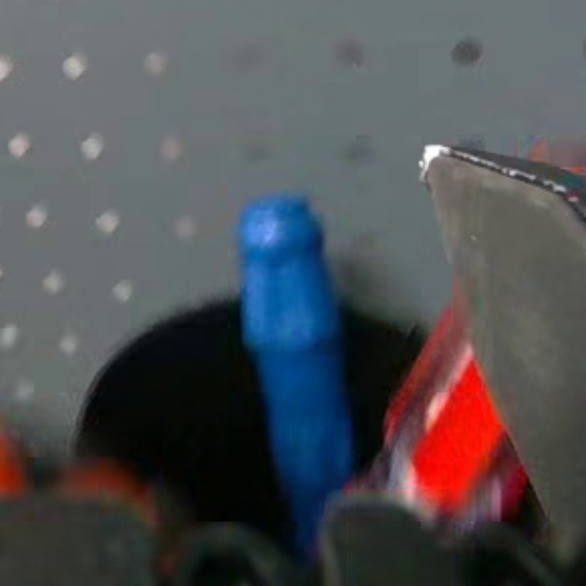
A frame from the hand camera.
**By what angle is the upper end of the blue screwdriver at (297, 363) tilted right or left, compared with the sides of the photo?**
9° left

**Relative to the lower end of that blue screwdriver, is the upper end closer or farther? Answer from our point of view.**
closer

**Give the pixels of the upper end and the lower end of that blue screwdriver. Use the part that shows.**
(271, 197) and (326, 551)

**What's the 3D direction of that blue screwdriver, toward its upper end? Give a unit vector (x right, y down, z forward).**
(-0.13, -0.96, -0.24)

